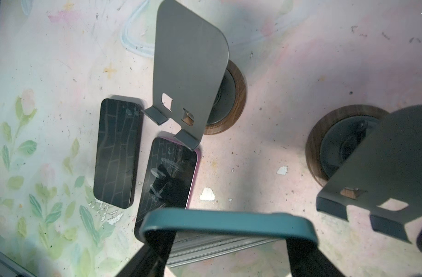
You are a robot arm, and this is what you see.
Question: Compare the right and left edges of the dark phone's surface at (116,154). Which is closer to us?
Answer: Right

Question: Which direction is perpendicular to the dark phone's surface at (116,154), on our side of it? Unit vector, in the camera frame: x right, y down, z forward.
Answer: [-0.29, 0.01, -0.96]

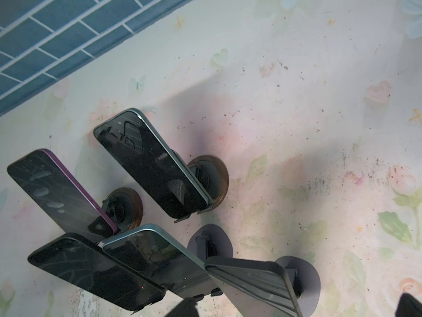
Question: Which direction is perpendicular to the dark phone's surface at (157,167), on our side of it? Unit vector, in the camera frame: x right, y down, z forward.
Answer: [-0.31, 0.43, -0.85]

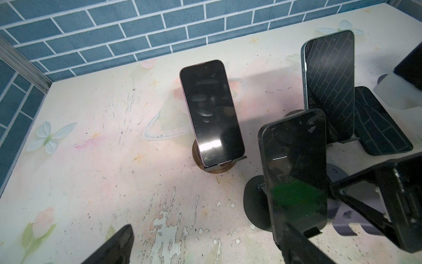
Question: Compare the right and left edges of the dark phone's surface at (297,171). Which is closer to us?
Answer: Left

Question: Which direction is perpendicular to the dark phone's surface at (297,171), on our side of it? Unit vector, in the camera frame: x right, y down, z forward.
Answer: [0.21, 0.20, -0.96]

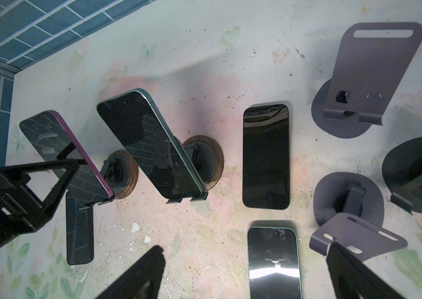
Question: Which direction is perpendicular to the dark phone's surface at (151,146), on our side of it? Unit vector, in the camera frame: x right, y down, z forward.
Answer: [-0.29, 0.55, -0.78]

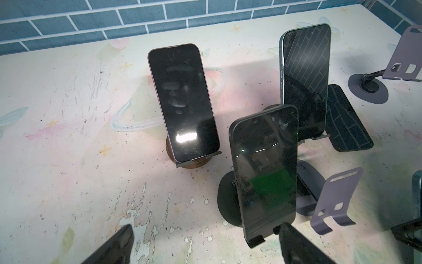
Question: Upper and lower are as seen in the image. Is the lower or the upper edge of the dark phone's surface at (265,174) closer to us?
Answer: Upper

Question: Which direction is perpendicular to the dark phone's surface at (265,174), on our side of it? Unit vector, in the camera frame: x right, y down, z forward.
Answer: [0.30, 0.26, -0.92]

